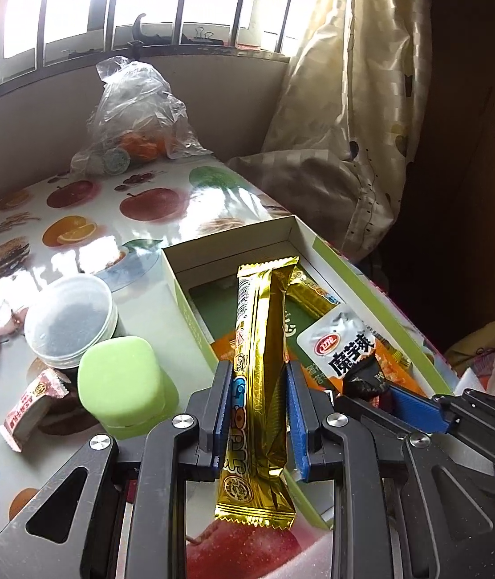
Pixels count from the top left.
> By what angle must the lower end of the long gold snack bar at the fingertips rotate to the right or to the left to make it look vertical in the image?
Turn it 2 degrees right.
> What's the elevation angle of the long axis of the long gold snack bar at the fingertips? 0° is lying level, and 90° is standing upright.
12 degrees.
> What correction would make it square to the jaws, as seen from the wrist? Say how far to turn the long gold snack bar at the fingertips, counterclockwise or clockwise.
Turn it 2 degrees CCW.
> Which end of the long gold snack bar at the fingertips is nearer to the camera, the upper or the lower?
Lower.
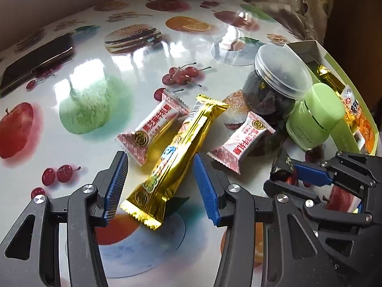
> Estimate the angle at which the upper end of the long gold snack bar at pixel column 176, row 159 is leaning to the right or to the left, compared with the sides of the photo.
31 degrees right.
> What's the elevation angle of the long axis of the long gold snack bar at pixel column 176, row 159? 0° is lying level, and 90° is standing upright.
3 degrees.
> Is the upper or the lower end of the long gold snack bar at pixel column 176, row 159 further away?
Upper.
